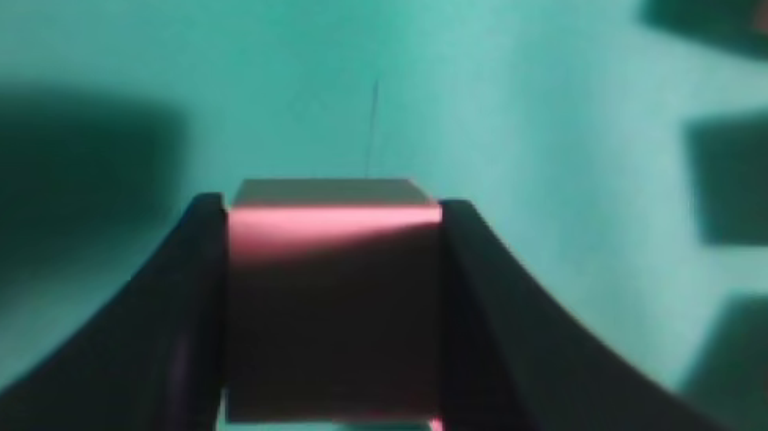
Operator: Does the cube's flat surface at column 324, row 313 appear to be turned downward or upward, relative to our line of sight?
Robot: down
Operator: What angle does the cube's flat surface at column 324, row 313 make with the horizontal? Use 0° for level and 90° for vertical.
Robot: 12 deg
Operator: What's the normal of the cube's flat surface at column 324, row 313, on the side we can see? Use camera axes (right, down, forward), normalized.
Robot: [0.12, 0.18, -0.98]
